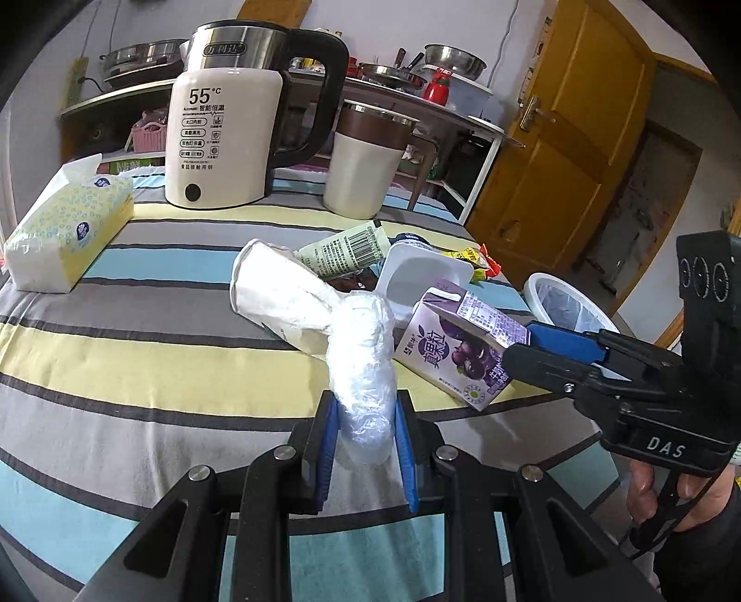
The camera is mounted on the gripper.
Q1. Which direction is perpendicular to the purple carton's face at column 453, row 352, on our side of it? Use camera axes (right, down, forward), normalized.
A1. x=-0.49, y=0.35, z=-0.79

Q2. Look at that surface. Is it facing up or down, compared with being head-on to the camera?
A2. Down

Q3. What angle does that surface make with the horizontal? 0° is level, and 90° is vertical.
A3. 85 degrees

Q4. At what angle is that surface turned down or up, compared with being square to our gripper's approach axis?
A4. Down by 14 degrees

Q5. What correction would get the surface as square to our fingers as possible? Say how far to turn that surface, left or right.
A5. Turn it right by 31 degrees

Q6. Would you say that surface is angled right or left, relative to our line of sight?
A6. Left

